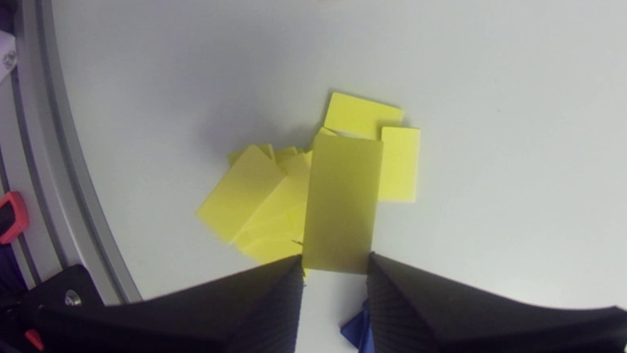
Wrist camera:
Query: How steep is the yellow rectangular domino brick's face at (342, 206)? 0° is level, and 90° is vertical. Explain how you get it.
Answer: Normal (right, down, forward): [-0.07, 0.03, -1.00]
Up: [-0.12, 0.03, -0.99]
Result: 3 deg.
